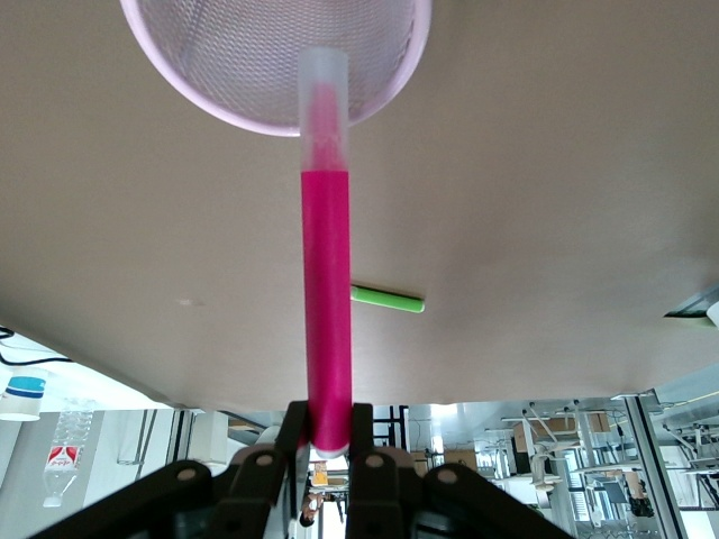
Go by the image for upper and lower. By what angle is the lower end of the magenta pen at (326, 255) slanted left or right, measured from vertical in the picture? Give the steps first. Ends: lower (332, 457); upper (322, 47)
Result: right by 1°
